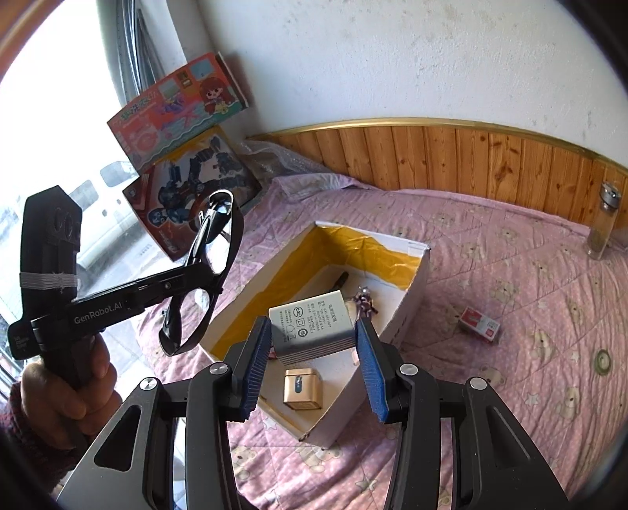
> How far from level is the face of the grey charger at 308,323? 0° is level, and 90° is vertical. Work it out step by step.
Normal (right, down, forward): x=-0.12, y=-0.64, z=-0.76
Up: x=-0.26, y=-0.74, z=-0.62
Result: 13 deg.
